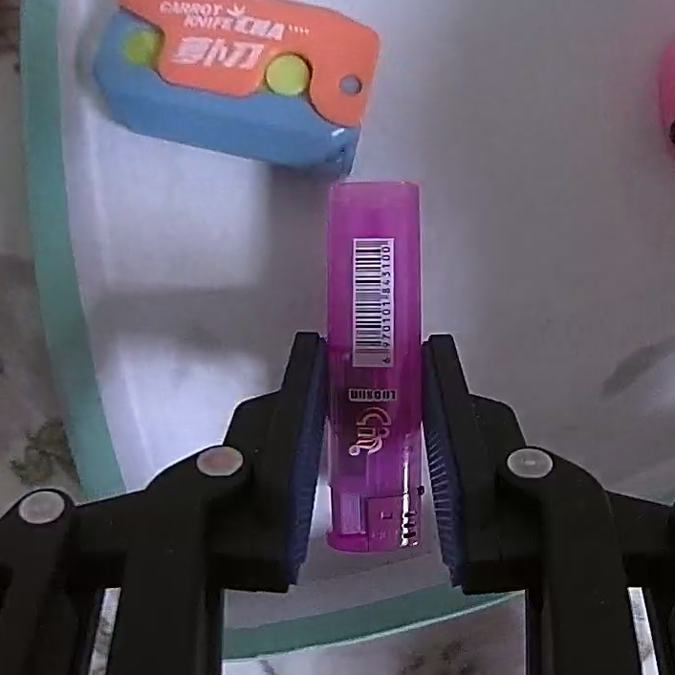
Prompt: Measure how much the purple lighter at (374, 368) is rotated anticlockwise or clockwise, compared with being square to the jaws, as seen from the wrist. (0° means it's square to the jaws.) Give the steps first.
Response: Ends: upper (373, 182); lower (374, 552)
Axis, lower to upper (right, down, forward): x=0.00, y=-1.00, z=-0.04
Fingers: x=0.03, y=-0.49, z=0.87
Result: 0 deg

